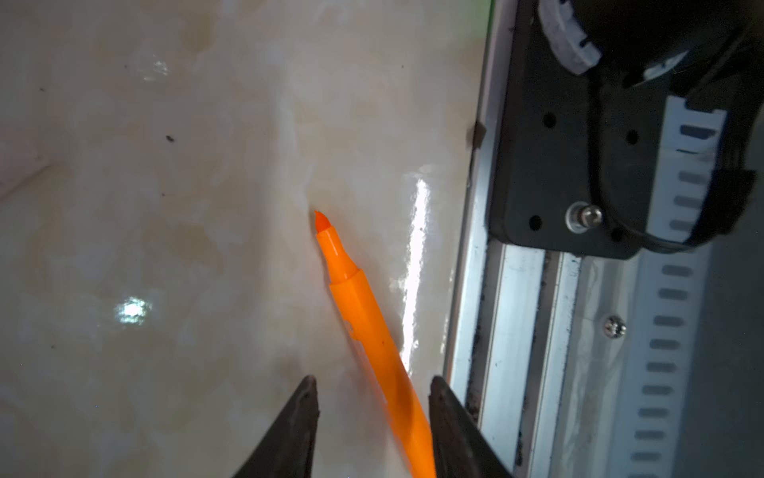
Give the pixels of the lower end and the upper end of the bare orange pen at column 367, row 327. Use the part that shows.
column 433, row 477 and column 316, row 210
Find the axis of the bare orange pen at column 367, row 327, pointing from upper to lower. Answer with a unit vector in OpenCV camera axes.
[0.41, 0.91, 0.09]
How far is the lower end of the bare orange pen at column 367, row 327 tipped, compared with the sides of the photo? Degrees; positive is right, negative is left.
24
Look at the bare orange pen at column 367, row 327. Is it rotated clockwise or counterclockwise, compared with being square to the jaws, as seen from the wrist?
counterclockwise
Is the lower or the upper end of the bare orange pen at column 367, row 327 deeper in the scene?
the lower end
